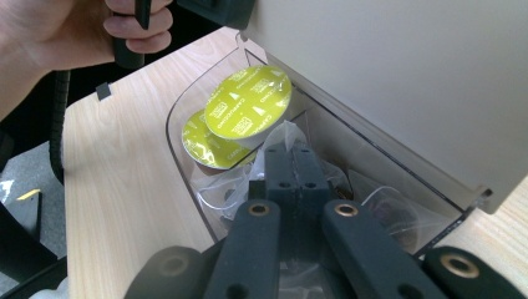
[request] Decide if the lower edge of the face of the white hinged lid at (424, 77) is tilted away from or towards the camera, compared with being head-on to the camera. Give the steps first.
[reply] Normal (right, down, forward): (-0.86, 0.41, -0.31)
Result: away
